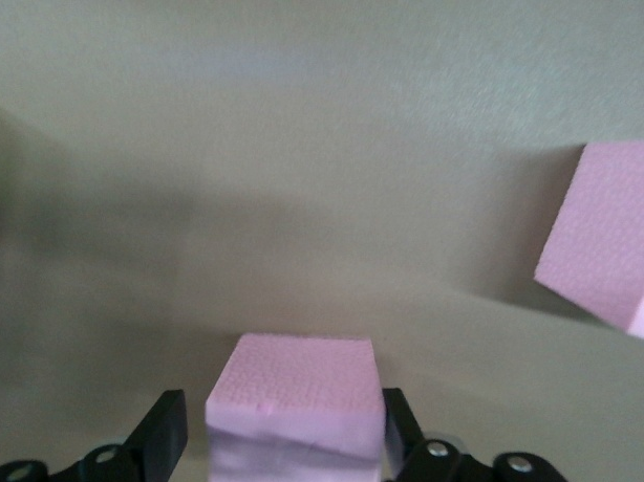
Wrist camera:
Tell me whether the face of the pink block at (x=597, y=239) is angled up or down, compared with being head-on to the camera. up
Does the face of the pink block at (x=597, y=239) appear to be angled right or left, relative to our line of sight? left
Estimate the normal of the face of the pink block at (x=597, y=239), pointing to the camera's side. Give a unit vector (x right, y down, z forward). [-0.97, -0.25, -0.03]
